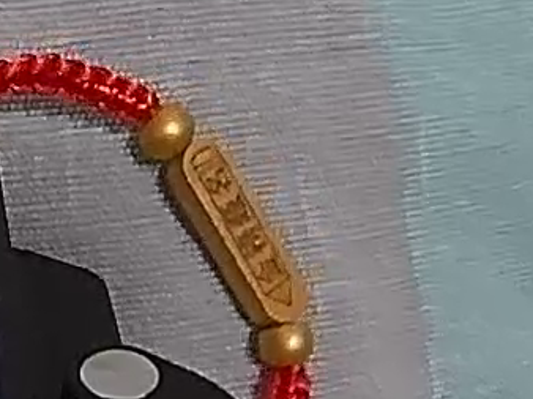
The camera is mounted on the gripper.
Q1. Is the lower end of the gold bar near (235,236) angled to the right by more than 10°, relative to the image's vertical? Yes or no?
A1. Yes.

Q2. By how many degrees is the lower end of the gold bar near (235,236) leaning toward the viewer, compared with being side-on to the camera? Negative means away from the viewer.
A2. -9

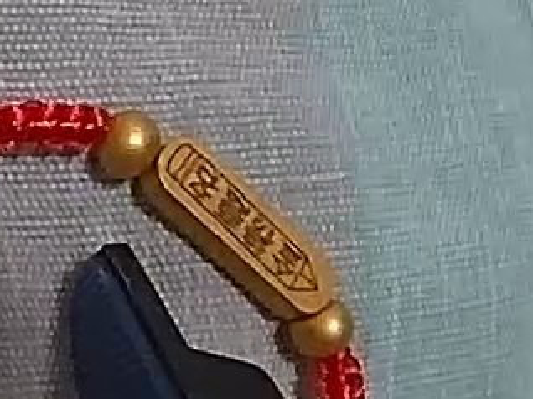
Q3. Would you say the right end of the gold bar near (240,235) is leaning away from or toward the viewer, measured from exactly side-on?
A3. Away from the viewer.

